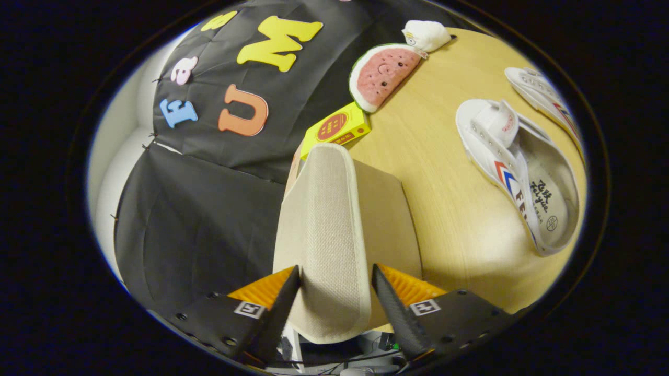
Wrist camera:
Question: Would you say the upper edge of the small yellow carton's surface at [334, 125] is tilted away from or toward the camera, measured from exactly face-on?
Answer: Away

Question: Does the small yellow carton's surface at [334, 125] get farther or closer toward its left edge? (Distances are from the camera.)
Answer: Farther

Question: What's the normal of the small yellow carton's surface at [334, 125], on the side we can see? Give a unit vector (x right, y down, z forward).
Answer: (-0.63, -0.35, -0.70)

